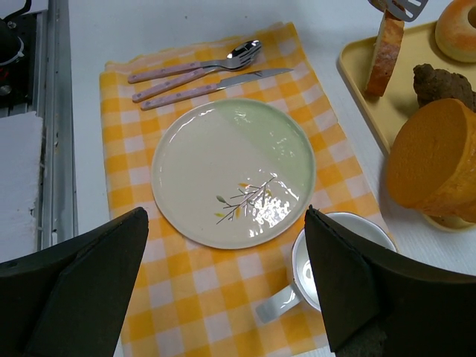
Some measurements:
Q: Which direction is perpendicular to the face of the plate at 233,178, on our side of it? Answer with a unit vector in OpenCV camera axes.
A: x=-0.05, y=-0.41, z=-0.91
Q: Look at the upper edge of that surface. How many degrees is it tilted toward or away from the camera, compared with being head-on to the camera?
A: 24 degrees away
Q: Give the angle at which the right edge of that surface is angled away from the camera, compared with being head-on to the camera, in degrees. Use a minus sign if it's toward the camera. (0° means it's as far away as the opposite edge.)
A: -4
